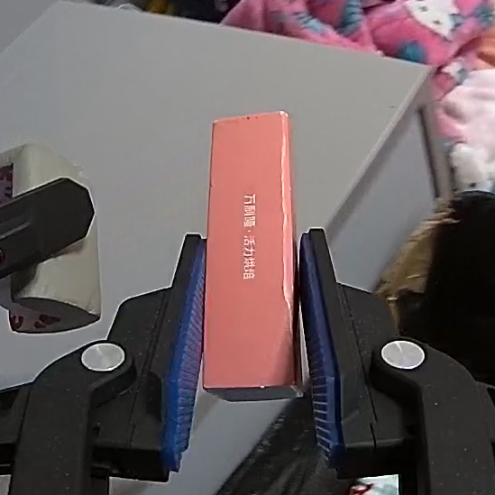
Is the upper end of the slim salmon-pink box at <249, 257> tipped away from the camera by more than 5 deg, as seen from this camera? yes
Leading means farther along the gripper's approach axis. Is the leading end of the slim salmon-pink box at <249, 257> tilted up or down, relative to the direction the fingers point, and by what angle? up by 39 deg
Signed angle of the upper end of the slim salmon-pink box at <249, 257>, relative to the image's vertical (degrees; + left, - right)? -1
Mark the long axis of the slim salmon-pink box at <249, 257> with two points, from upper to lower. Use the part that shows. <251, 112> and <248, 400>
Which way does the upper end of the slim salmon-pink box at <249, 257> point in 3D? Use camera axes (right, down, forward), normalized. (0.01, -0.92, 0.38)
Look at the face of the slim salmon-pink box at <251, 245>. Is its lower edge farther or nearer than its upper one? nearer
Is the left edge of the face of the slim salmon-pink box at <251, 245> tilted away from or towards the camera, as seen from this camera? away
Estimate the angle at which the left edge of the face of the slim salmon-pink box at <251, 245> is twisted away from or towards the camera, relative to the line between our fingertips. away by 11 deg
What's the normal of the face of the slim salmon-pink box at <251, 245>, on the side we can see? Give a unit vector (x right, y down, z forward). (-0.21, -0.37, -0.90)
